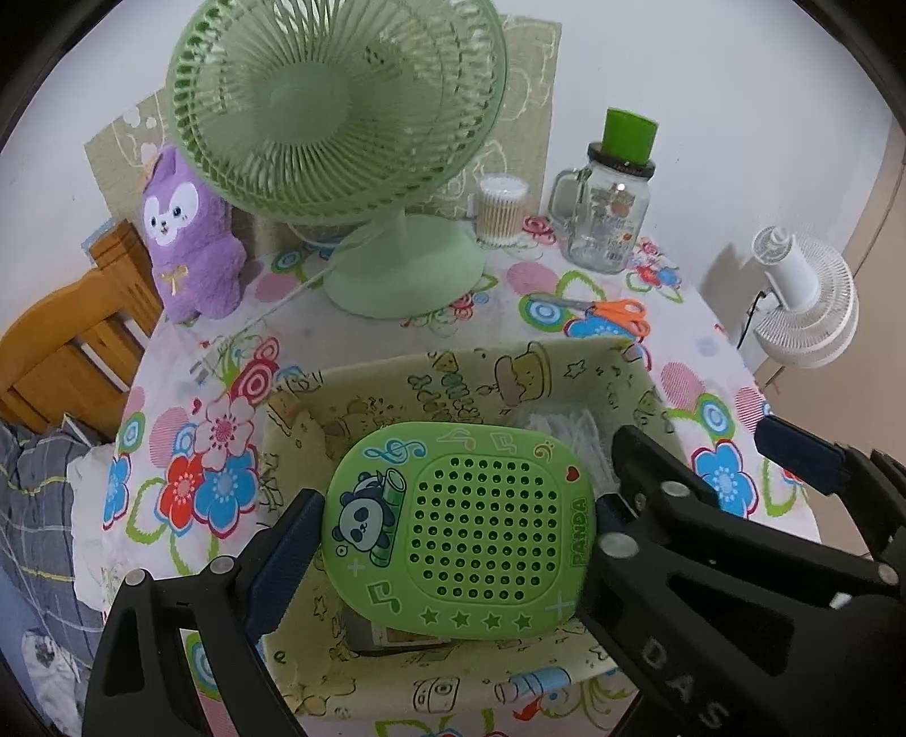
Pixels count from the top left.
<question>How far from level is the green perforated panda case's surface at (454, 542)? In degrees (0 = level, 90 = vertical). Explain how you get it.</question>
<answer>Normal (right, down, forward): x=-0.02, y=-0.57, z=-0.82
Up: x=-0.01, y=-0.60, z=-0.80
Result: 2°</answer>
